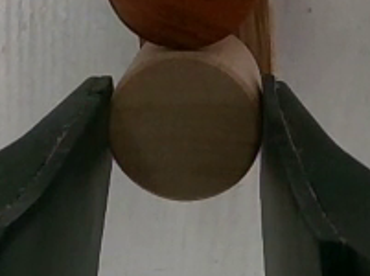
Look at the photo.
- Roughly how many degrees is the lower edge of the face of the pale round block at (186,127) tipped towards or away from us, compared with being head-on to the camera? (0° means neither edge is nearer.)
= 20° away
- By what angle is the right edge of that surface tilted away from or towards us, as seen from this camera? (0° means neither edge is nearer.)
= 2° towards
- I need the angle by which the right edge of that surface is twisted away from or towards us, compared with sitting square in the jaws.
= 0°
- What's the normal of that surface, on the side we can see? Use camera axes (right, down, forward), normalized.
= x=-0.04, y=0.35, z=-0.94
